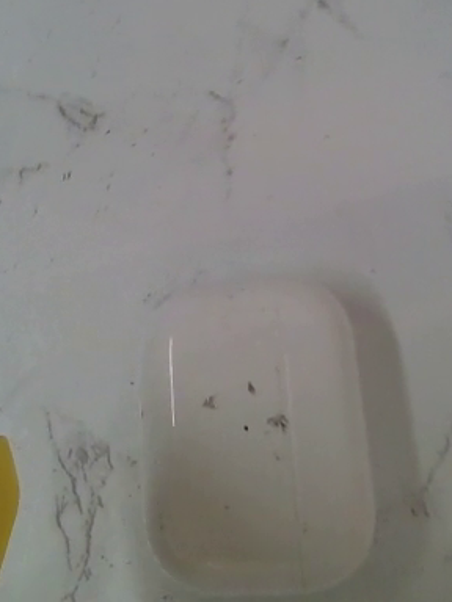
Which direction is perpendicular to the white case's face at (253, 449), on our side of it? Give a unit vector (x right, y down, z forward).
x=-0.12, y=-0.16, z=-0.98
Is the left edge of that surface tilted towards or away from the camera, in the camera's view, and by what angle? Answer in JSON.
{"direction": "away", "degrees": 5}
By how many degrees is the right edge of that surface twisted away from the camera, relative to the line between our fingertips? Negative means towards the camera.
-5
